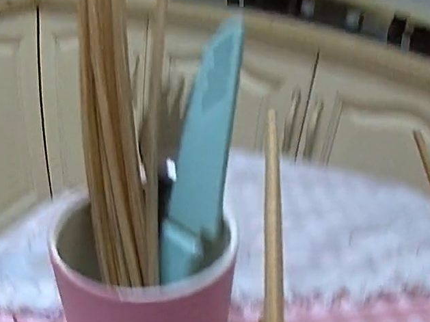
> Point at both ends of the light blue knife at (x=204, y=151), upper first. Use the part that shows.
(x=232, y=16) and (x=182, y=287)
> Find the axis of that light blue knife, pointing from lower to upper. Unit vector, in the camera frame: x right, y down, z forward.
x=0.18, y=-0.98, z=-0.02
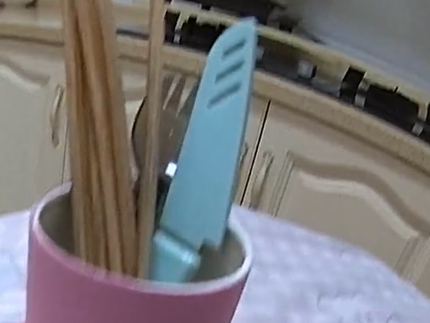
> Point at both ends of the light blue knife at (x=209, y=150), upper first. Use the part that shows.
(x=240, y=14) and (x=171, y=287)
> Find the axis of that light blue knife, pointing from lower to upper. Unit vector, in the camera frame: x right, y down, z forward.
x=0.27, y=-0.95, z=0.14
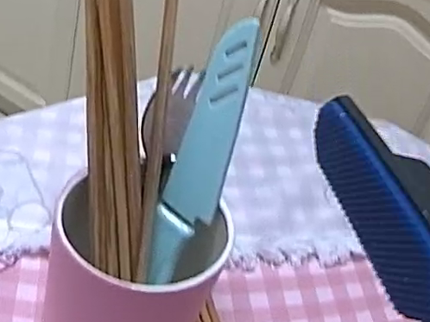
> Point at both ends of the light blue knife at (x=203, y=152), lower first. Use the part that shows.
(x=153, y=284) and (x=247, y=16)
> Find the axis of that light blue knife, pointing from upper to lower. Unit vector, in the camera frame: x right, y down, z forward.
x=-0.31, y=0.92, z=0.25
